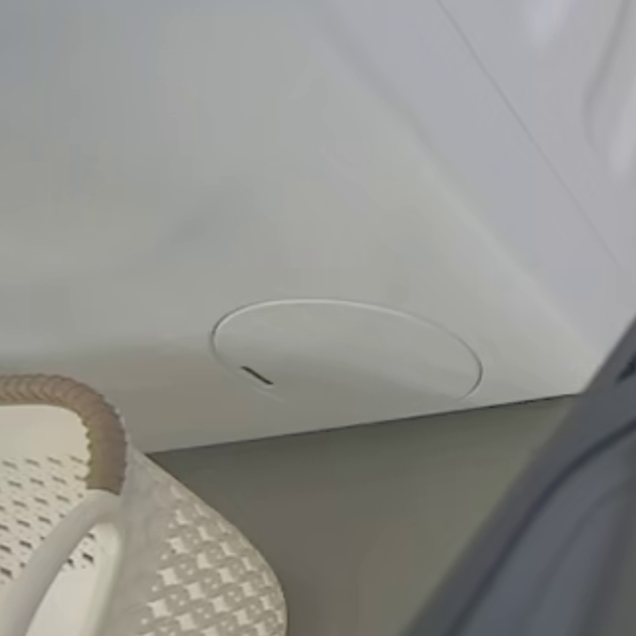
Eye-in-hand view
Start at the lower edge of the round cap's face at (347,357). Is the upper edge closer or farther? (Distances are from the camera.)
Closer.
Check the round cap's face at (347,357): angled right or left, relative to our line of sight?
Left.
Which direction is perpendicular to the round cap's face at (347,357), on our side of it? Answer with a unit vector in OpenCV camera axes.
[-0.24, 0.85, -0.47]
